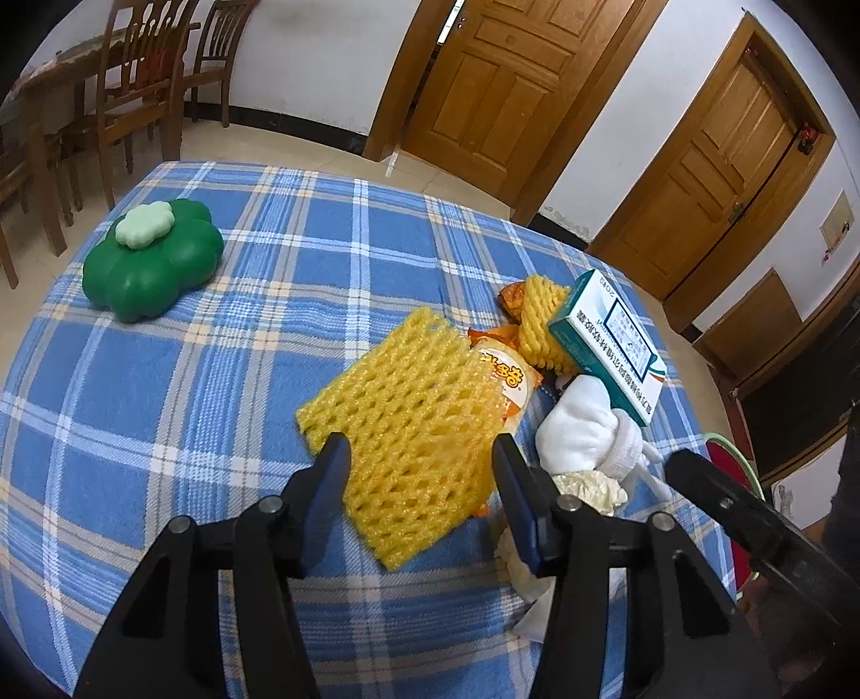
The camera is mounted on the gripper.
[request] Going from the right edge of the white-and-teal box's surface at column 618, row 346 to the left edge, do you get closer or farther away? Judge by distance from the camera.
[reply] closer
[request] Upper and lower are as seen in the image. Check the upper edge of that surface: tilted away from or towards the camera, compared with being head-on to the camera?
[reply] away
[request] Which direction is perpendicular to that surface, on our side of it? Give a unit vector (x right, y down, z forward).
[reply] (0.32, -0.20, -0.93)
